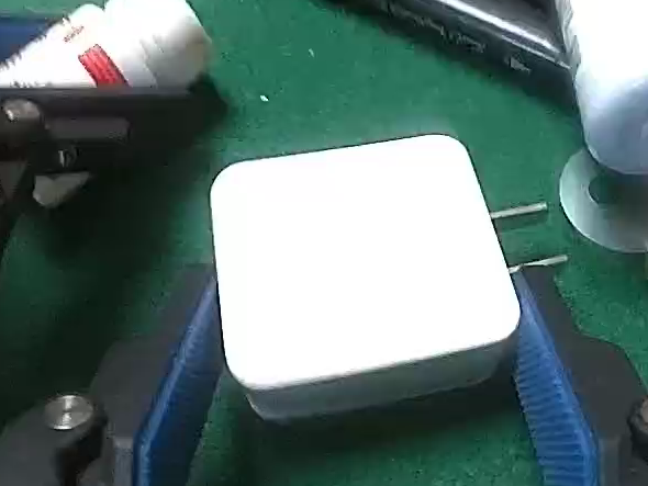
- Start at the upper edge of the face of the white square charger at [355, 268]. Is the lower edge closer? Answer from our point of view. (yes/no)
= Yes
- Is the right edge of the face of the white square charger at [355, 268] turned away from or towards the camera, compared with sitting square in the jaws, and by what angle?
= 1° towards the camera
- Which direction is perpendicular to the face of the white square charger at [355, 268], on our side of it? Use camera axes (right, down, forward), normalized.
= [-0.05, -0.51, -0.86]
